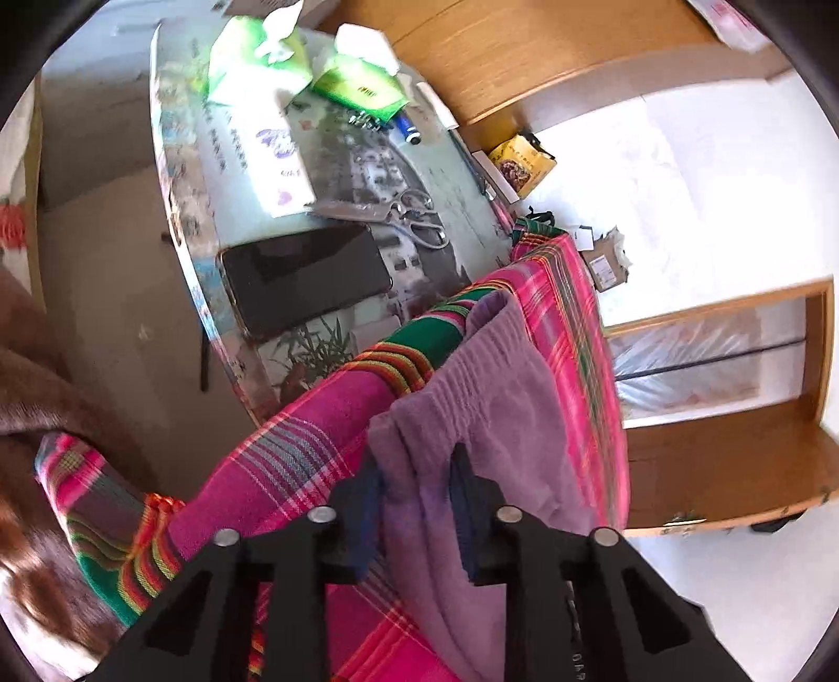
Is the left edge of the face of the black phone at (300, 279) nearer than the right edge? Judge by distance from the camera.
yes
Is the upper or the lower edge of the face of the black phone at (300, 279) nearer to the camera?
the lower edge
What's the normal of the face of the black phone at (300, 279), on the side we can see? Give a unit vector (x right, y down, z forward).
[0.73, -0.21, -0.66]
